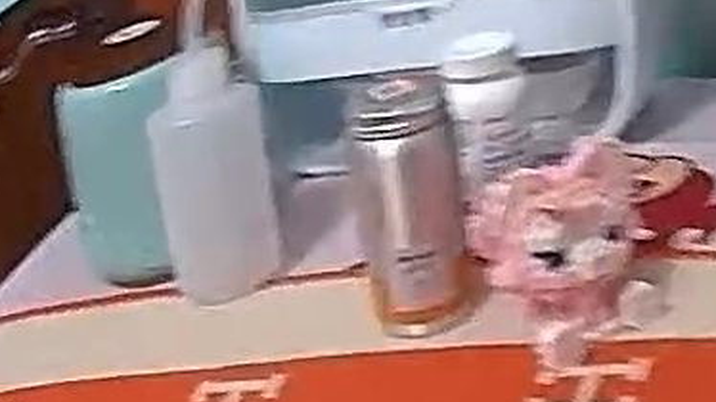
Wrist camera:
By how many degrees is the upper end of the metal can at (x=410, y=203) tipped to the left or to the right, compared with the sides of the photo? Left by 8 degrees
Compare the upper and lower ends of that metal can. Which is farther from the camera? Lower
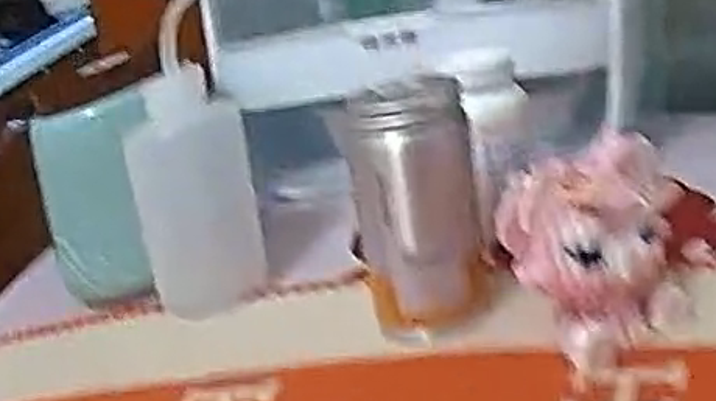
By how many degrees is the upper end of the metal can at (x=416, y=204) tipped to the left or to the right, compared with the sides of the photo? Left by 8 degrees
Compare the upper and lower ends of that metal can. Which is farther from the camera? Lower
